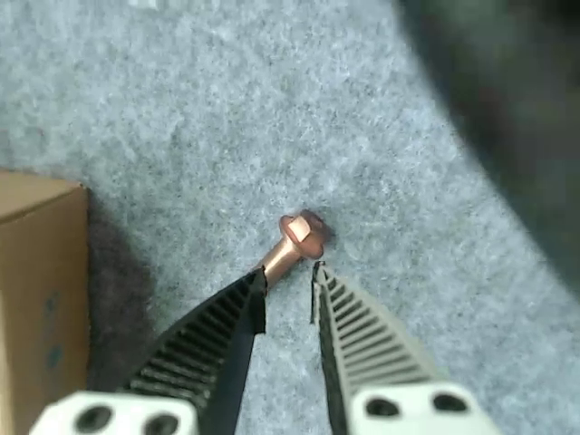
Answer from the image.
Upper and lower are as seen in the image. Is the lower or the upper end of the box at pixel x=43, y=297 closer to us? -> upper
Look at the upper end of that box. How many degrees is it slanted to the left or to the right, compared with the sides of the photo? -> left by 1°
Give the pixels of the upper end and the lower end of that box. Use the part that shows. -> x=42, y=173 and x=46, y=429
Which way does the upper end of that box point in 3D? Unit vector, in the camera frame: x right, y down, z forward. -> [0.14, -0.96, -0.25]
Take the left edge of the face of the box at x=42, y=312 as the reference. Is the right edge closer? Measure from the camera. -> no
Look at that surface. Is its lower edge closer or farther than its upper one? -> farther
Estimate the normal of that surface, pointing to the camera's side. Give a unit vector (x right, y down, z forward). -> [0.99, 0.15, 0.01]
